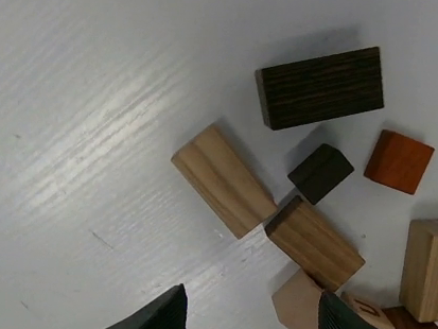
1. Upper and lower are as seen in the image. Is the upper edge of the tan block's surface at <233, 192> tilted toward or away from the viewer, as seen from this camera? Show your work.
Normal (right, down, forward): (0.01, 0.17, -0.99)
Result: Toward the viewer
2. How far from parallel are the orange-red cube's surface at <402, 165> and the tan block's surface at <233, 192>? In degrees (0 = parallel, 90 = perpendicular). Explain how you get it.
Normal (right, down, forward): (0.02, 0.16, -0.99)
Other normal: (0.01, 0.17, -0.99)
Result: 1°
